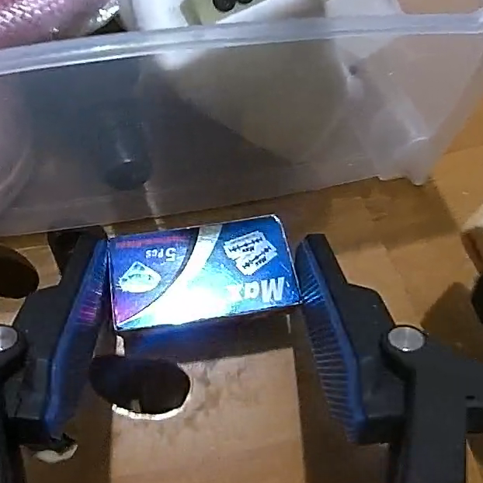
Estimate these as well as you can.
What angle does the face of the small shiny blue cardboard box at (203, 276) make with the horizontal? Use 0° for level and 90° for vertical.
7 degrees.

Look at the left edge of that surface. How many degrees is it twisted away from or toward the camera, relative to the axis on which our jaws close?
Away by 2 degrees.

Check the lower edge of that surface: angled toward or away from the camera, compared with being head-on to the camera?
Toward.

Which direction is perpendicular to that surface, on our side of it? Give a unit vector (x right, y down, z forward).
(0.04, -0.39, -0.92)

